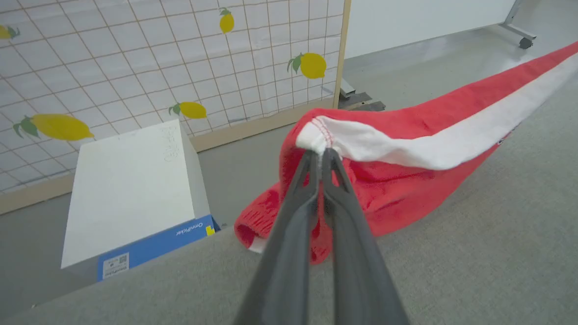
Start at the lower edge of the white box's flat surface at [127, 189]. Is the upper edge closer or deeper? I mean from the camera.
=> Deeper
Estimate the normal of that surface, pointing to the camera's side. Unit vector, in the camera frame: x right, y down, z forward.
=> (-0.06, -0.58, -0.81)
